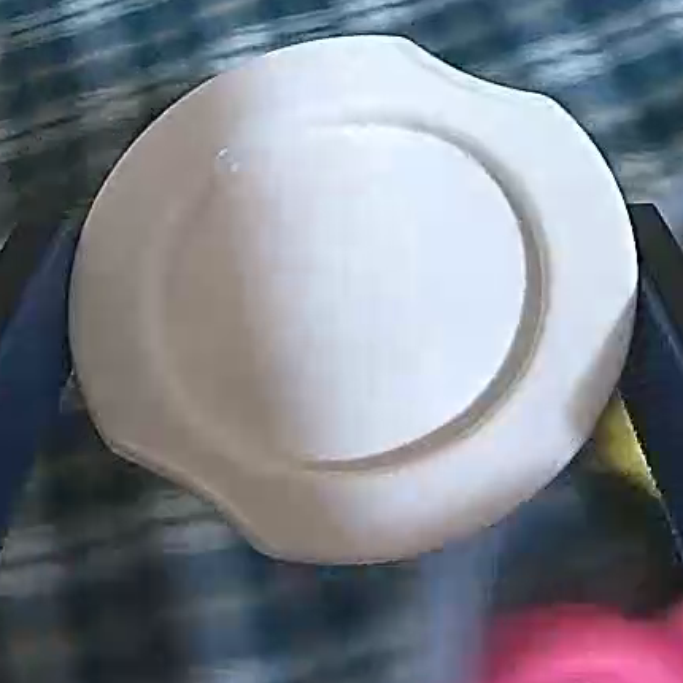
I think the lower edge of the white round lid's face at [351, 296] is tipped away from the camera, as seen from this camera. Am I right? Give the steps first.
Normal (right, down, forward): x=-0.13, y=-0.30, z=-0.94
Result: no
